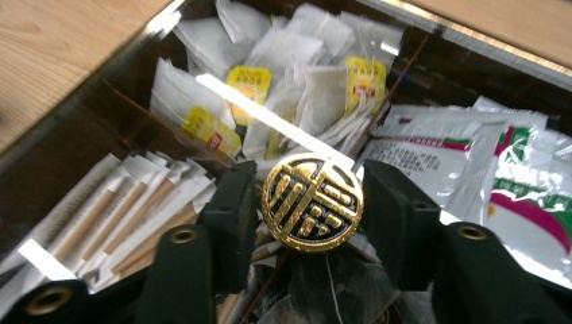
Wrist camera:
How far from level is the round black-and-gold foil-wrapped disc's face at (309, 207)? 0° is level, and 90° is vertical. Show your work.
Normal (right, down, forward): (-0.04, -0.29, -0.96)
Up: (-0.06, -0.33, -0.94)
Result: 3 degrees
